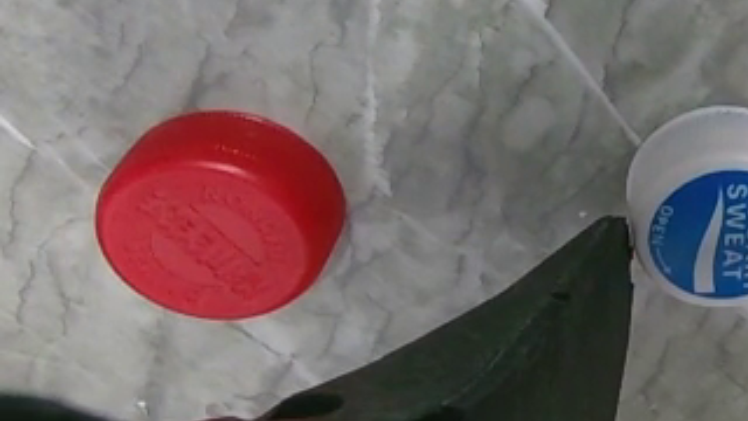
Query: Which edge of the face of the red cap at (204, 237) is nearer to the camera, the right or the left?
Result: the right edge
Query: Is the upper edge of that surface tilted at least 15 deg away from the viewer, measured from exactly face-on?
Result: no
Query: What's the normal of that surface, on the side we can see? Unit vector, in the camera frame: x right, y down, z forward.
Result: (-0.17, 0.52, -0.84)
